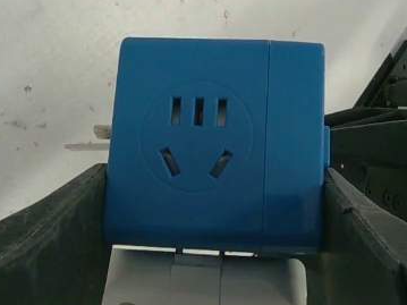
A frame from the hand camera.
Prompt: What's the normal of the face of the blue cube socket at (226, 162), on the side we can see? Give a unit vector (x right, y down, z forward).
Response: (-0.10, -0.23, -0.97)

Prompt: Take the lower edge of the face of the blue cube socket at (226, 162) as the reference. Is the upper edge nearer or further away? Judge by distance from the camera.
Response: further away

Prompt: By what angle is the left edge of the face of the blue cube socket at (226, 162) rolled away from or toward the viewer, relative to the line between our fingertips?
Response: away from the viewer by 2 degrees

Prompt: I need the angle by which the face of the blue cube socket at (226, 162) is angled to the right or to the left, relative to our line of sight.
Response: to the left by 4 degrees

